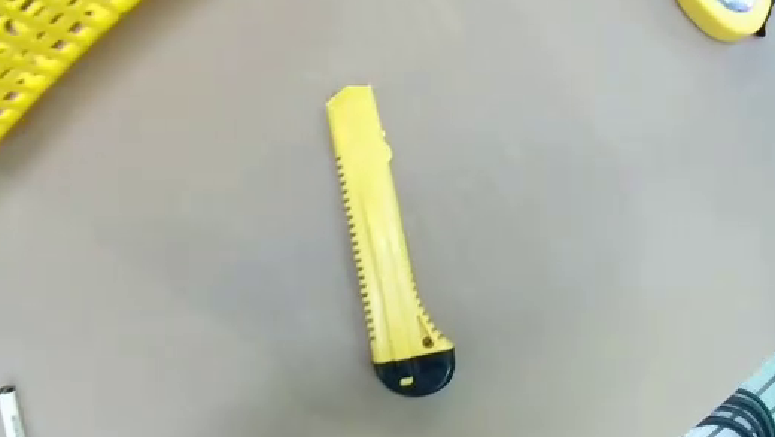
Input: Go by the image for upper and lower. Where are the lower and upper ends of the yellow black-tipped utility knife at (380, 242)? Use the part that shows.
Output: (414, 398) and (343, 87)
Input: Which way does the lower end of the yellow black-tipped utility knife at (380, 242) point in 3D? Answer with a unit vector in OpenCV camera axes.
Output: (0.22, 0.97, -0.07)
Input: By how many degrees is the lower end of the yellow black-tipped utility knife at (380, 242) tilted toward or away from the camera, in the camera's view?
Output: 2 deg toward
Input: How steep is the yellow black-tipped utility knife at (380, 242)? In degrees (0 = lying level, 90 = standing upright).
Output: 3 deg
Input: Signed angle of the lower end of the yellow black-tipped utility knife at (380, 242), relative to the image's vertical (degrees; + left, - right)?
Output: -13
